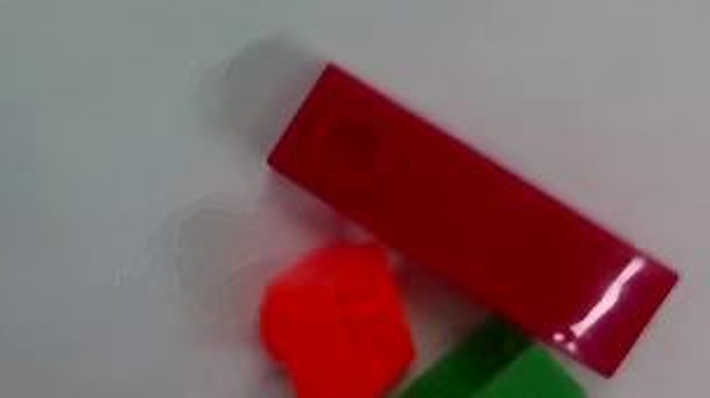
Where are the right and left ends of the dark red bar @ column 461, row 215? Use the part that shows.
column 642, row 330 and column 296, row 111
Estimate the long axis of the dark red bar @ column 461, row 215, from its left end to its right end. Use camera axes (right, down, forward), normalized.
x=0.83, y=0.54, z=0.17
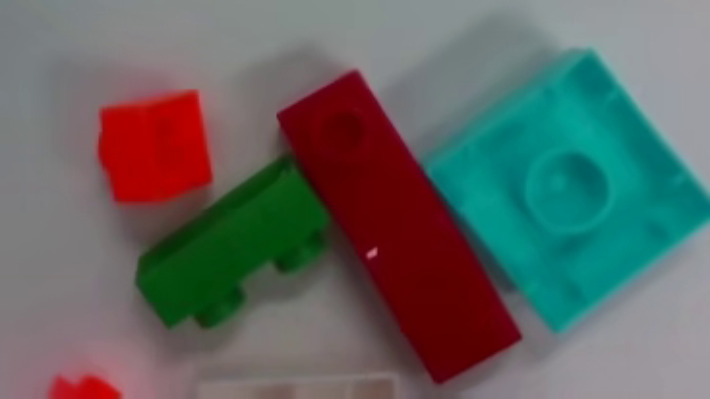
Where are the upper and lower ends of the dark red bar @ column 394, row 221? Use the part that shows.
column 311, row 94 and column 485, row 359
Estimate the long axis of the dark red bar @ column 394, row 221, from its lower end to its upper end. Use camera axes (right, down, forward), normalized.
x=-0.52, y=-0.82, z=-0.22
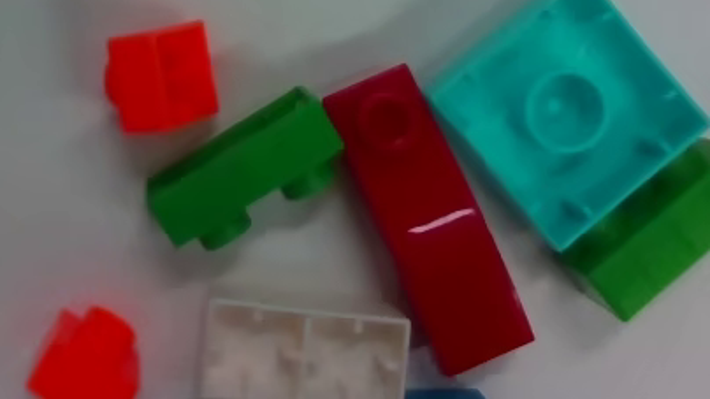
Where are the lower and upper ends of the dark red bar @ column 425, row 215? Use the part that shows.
column 493, row 360 and column 363, row 81
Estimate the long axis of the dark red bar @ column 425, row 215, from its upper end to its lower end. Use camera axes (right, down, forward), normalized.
x=0.39, y=0.88, z=0.26
